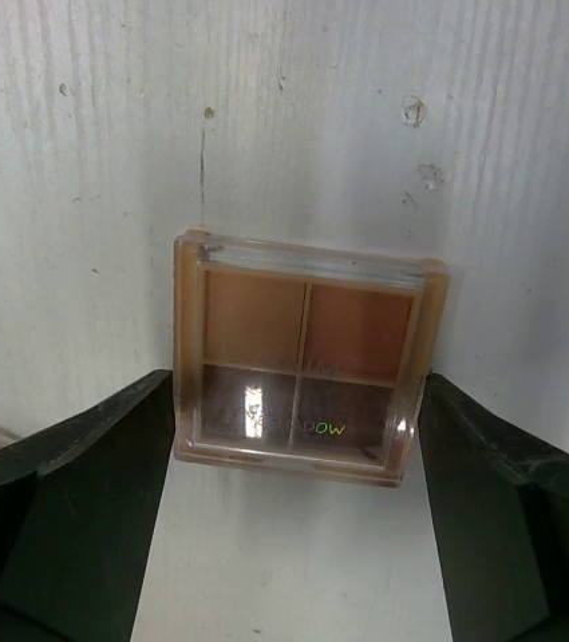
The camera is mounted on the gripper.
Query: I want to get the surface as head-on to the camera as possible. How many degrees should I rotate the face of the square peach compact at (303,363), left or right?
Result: turn it right by 1°
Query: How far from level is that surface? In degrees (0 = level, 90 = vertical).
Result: 3°
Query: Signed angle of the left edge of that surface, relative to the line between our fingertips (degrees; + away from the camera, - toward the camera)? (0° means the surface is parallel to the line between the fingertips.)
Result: -1
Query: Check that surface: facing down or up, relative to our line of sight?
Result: down
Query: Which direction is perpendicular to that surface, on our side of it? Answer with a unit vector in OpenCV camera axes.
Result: x=-0.05, y=0.38, z=-0.92
